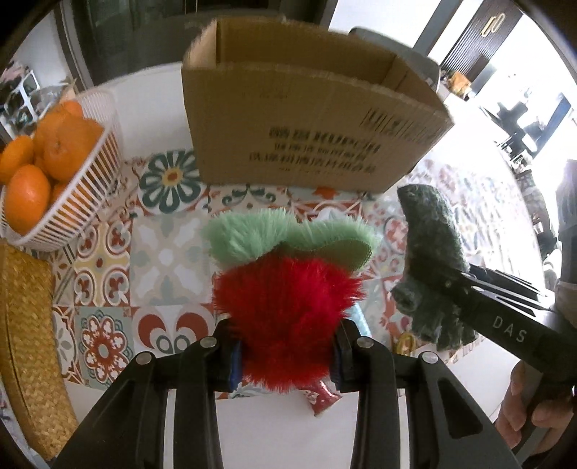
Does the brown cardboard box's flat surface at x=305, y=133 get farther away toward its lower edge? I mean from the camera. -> Yes.
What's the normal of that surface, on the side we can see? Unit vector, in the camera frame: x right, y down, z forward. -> x=0.05, y=0.94, z=-0.33
